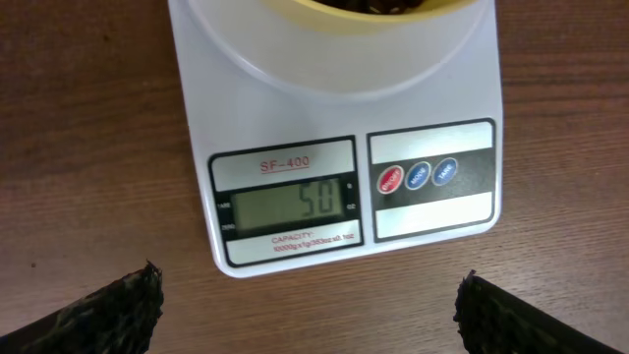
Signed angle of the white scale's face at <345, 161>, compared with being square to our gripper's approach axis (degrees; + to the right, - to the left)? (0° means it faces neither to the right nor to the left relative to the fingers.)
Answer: 9
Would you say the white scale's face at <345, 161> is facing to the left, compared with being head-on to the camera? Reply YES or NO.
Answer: NO
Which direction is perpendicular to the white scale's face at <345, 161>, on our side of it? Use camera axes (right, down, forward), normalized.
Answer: (0.15, 0.18, -0.97)
